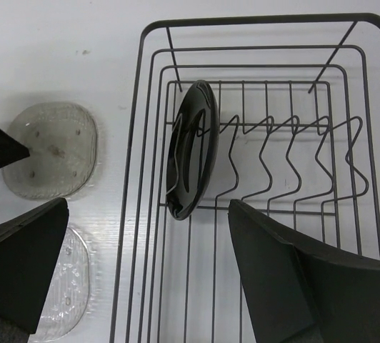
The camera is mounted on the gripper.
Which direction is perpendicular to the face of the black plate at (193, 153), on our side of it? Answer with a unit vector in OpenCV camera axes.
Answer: (-0.93, -0.12, -0.34)
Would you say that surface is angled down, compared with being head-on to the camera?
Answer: No
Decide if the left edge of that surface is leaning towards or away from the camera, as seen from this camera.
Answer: Away
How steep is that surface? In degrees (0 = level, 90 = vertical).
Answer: 68°
